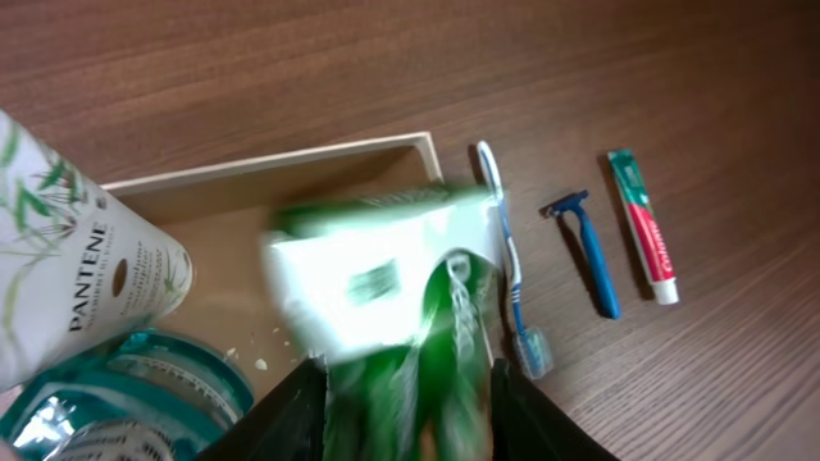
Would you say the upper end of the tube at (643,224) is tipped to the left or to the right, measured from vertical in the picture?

Left.

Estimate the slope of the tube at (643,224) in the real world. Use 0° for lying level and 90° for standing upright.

4 degrees.

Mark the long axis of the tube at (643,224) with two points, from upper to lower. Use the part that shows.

(618,148) and (670,303)

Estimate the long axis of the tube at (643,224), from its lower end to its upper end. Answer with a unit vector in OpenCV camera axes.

[-0.27, -0.96, 0.09]

